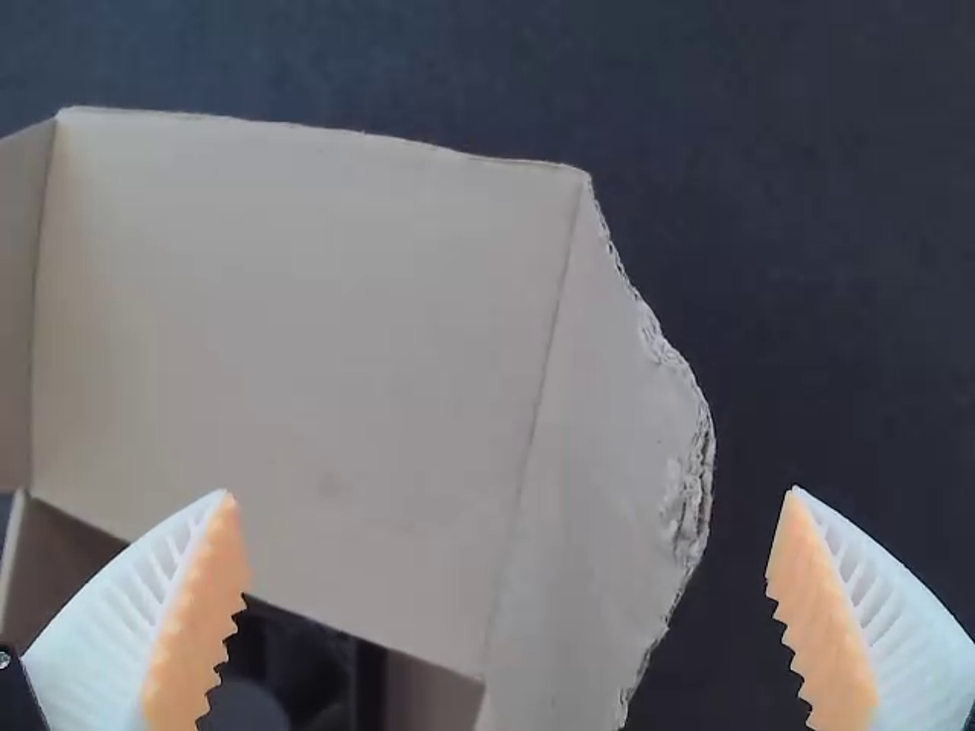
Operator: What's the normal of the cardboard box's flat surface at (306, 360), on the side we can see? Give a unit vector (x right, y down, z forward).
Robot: [-0.27, 0.14, -0.95]
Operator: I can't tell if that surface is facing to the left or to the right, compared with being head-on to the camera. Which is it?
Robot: To the left
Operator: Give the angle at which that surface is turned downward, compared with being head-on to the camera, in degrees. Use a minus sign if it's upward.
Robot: 9
